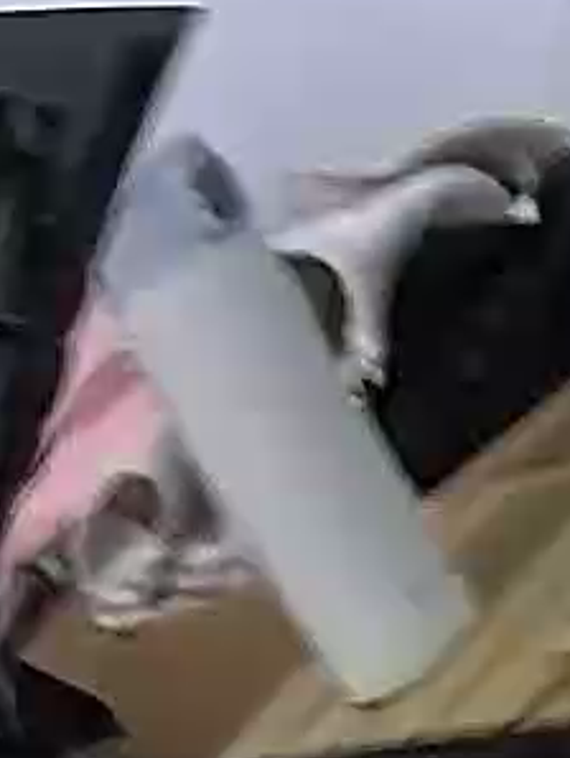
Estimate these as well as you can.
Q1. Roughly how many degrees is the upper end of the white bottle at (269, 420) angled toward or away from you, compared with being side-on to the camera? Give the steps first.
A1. Ends: upper (135, 159); lower (419, 678)
Axis, lower to upper (right, down, forward): [-0.51, -0.85, -0.13]
Result: Toward by 9°

